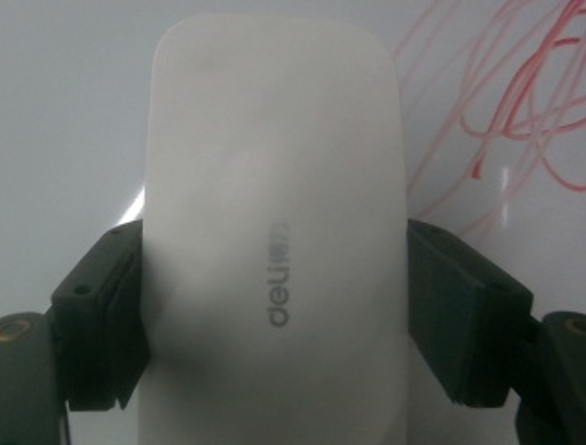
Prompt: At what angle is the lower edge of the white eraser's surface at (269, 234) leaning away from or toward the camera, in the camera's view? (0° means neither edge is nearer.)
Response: toward by 7°

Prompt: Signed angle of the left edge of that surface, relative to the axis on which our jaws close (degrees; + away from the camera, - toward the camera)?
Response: -2

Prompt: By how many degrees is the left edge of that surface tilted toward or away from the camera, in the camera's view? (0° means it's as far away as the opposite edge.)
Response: toward by 7°

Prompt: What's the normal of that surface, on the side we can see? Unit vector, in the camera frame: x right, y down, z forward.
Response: (0.17, -0.14, -0.98)

